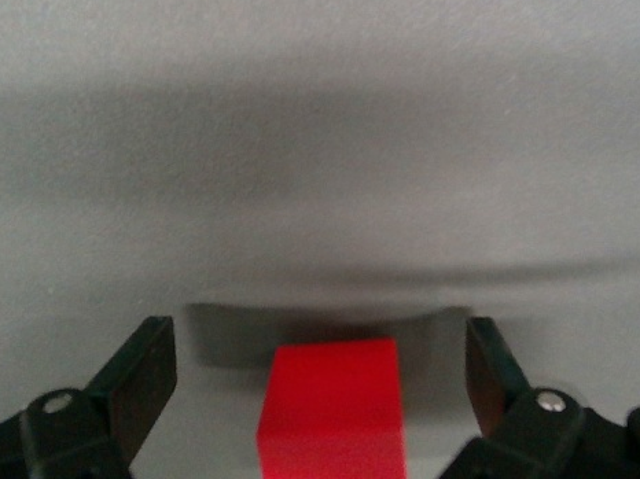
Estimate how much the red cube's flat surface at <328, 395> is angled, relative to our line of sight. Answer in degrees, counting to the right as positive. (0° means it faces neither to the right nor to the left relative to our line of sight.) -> -9
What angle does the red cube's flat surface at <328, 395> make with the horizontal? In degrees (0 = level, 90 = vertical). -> 86°
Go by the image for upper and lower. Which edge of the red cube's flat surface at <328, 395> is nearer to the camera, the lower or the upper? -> the lower edge
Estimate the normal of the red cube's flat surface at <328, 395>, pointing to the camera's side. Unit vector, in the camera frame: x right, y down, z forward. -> [-0.11, -0.88, -0.46]
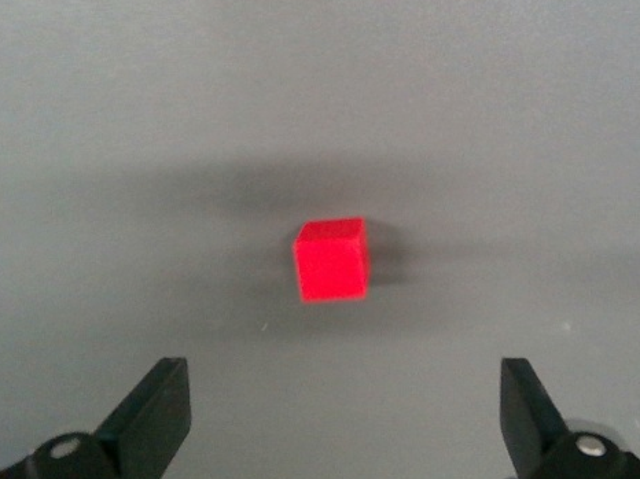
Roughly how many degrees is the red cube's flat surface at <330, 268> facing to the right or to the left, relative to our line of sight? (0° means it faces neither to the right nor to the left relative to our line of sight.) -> to the left by 7°
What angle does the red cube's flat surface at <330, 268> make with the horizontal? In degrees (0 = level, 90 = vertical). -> 1°
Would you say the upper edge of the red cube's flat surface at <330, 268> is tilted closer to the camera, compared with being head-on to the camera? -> yep
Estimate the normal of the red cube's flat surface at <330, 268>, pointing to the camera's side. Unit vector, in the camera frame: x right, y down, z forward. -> [-0.12, 0.35, -0.93]
